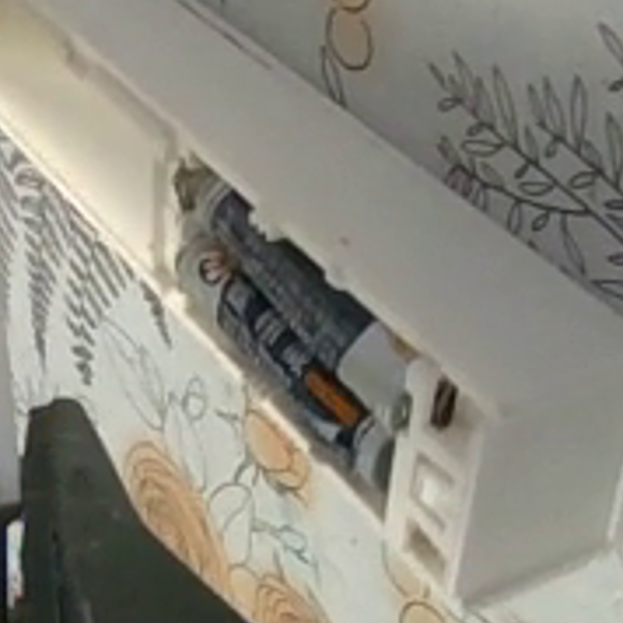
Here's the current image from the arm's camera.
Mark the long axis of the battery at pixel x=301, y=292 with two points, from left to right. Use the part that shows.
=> x=185, y=178 and x=420, y=409
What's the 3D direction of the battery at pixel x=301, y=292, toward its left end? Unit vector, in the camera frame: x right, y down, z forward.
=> [-0.55, -0.55, 0.63]
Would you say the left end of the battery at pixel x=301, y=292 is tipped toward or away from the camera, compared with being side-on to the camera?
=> away
